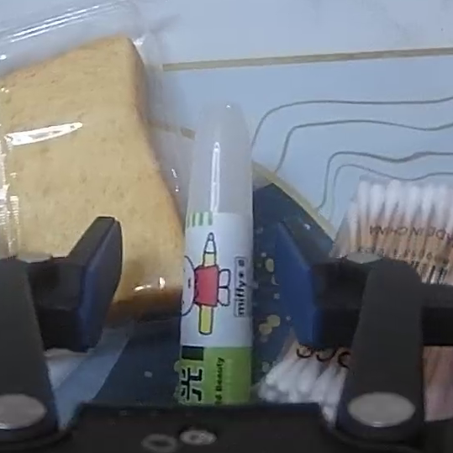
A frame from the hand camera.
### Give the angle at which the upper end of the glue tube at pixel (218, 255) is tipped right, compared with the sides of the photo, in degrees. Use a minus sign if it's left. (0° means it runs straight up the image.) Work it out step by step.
Ends: upper (223, 104); lower (212, 406)
Result: 2

